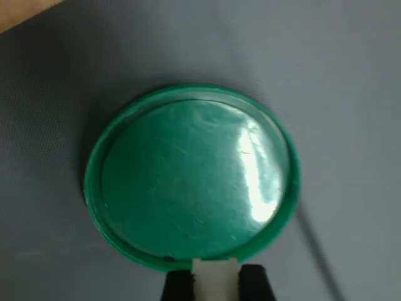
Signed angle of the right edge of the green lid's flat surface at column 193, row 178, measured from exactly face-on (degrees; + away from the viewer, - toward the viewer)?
5

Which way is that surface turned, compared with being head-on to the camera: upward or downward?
down

